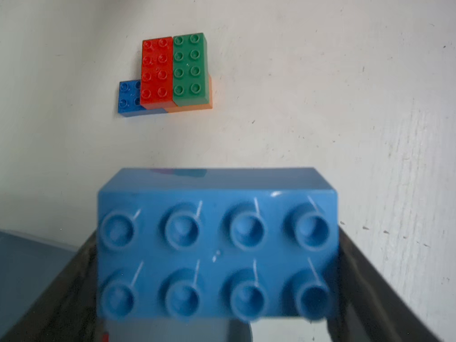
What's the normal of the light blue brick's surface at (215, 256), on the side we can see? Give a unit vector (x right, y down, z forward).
[0.03, 0.31, -0.95]
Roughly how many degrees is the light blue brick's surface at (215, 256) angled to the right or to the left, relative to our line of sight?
0 degrees.
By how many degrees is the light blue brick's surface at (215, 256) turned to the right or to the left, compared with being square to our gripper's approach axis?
1 degree right.
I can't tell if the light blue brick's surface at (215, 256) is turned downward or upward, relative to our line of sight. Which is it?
Down.
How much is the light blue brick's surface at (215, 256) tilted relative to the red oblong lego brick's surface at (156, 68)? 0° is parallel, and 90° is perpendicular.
21 degrees.
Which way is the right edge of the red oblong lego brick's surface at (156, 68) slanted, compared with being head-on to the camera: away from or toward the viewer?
Toward.
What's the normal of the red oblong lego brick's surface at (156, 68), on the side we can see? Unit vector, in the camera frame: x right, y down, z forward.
[-0.12, -0.02, -0.99]
